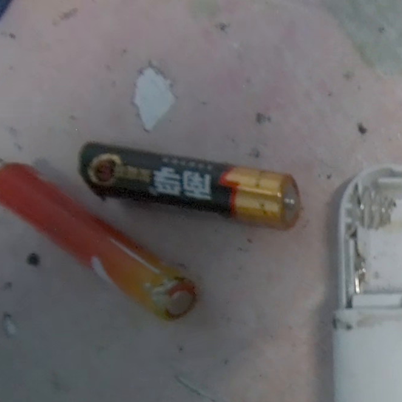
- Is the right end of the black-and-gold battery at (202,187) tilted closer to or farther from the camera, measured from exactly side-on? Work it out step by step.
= Ends: right (300,205); left (78,163)
Axis, left to right (right, down, forward): x=0.83, y=0.07, z=-0.56
Result: Closer.
